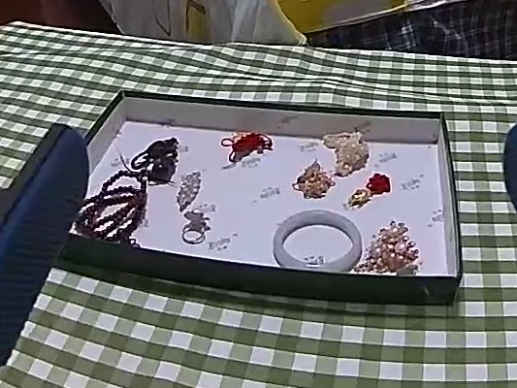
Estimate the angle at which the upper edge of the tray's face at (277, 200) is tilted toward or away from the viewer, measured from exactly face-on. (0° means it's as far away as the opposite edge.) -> 47 degrees away.
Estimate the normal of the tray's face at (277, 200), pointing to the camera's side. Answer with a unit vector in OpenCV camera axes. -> [-0.04, -0.74, -0.67]
